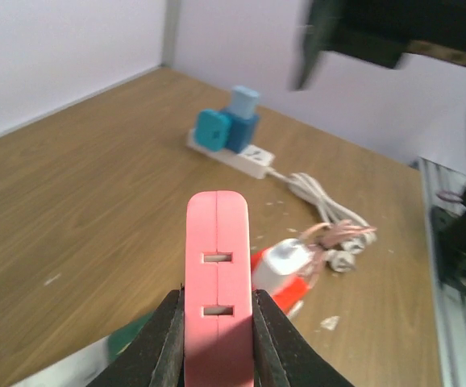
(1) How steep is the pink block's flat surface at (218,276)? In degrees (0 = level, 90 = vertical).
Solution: 32°.
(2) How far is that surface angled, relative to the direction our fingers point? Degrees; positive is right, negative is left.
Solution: -1
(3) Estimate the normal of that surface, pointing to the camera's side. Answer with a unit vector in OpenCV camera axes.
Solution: x=0.02, y=-0.32, z=-0.95
